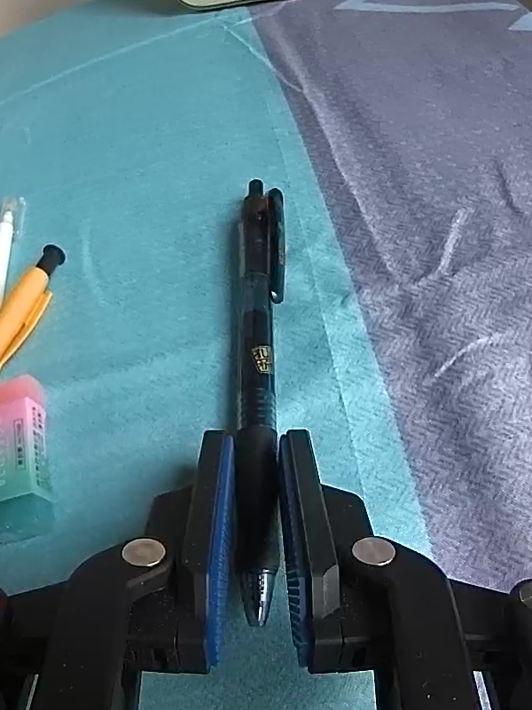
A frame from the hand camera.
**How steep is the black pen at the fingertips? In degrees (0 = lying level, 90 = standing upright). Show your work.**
Ends: upper column 261, row 179; lower column 254, row 625
Axis, lower to upper (right, down, forward): x=0.00, y=-0.83, z=0.56
Up: x=-0.22, y=-0.53, z=-0.82
Result: 1 degree

